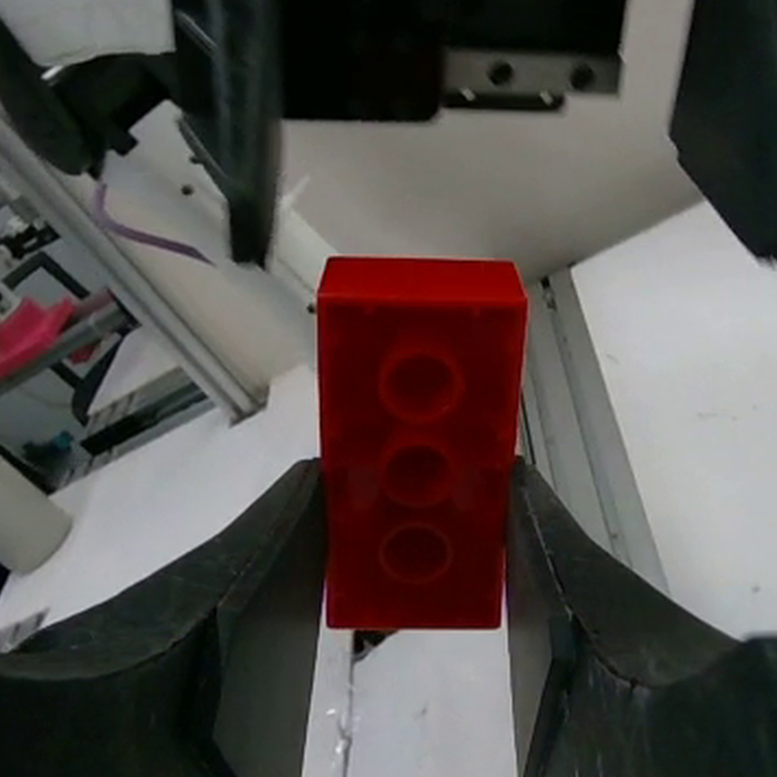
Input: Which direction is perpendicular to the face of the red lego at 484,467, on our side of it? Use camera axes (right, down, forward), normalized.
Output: [-0.01, 0.41, -0.91]
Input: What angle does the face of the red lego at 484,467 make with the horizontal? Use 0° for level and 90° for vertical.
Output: 80°.
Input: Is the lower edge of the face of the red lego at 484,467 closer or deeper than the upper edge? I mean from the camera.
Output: Deeper.
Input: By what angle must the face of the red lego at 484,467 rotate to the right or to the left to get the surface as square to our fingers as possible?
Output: Turn it 4° to the left.
